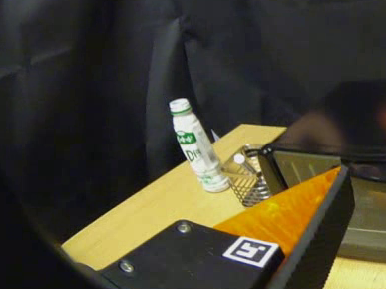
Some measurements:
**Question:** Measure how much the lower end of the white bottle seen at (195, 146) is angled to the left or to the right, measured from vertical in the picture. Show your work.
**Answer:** Ends: lower (220, 193); upper (176, 98)
Result: 25 degrees right

